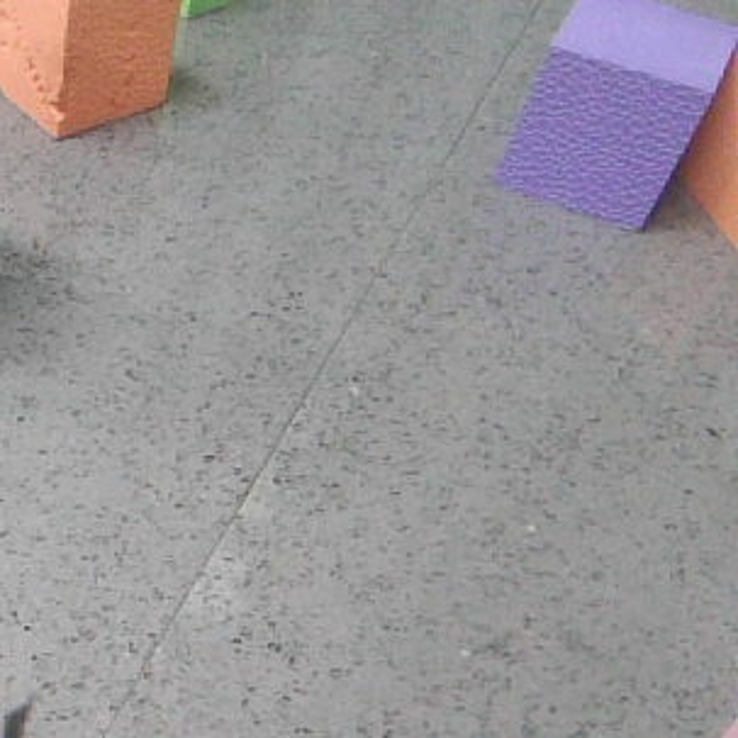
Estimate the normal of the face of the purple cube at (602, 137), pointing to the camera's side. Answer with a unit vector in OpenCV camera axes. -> (-0.32, 0.54, -0.78)
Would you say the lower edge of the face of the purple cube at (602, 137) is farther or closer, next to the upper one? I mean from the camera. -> Farther
